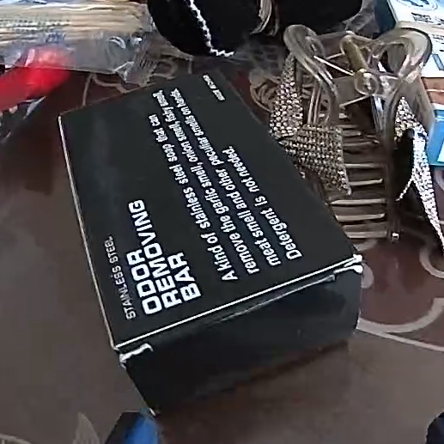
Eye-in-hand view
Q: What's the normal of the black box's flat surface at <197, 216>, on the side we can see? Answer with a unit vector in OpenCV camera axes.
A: (-0.12, -0.70, -0.70)
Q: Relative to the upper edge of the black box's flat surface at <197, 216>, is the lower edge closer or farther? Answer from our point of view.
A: Closer.
